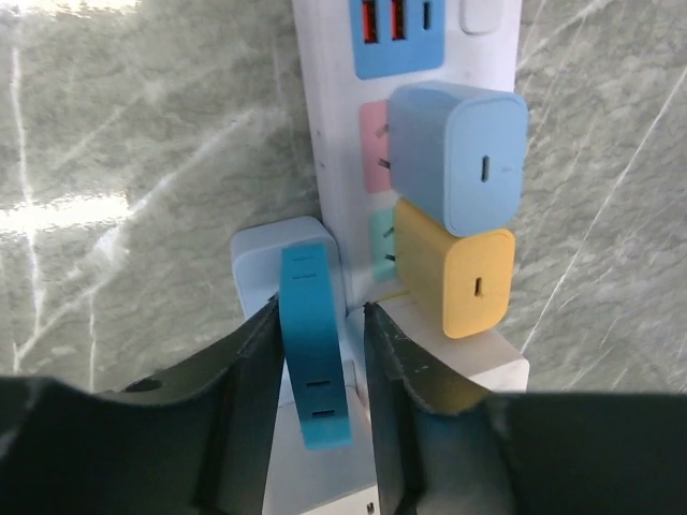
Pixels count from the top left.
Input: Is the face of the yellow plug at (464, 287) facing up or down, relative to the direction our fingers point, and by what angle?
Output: 22° up.
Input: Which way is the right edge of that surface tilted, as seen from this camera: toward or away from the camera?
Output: Away.
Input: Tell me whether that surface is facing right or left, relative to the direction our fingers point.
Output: Right.
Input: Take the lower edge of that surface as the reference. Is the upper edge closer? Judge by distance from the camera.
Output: Yes.
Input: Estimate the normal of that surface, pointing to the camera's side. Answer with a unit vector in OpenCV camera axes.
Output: x=0.30, y=0.44, z=-0.84
